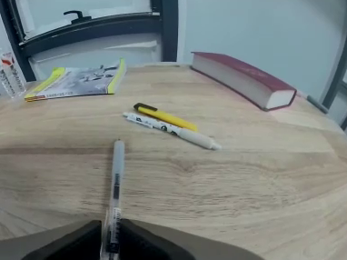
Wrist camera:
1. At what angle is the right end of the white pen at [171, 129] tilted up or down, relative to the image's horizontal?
down by 19°
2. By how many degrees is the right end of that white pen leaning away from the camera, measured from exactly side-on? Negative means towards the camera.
-11
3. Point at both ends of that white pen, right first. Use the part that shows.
[220, 148] and [123, 114]
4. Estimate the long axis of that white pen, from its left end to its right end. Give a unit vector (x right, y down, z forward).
x=0.93, y=0.33, z=-0.16
